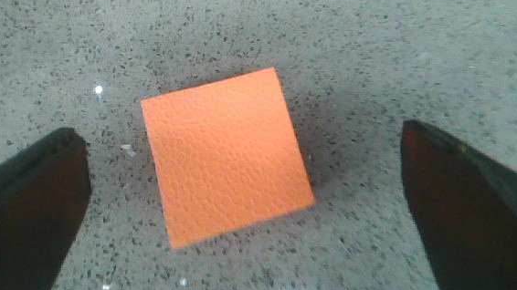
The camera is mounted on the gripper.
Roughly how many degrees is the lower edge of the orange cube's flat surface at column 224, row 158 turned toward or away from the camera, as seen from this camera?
Toward by 7°.

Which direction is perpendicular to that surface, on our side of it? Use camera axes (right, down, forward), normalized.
(0.09, -0.15, -0.98)

